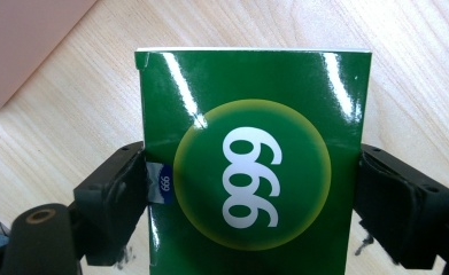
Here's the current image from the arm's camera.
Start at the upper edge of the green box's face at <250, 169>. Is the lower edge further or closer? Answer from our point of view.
Further.
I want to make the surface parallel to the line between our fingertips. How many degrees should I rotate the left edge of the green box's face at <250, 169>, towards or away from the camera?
Turn it towards the camera by 3 degrees.
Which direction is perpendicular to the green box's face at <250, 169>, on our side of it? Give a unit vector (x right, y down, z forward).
[-0.04, 0.19, -0.98]
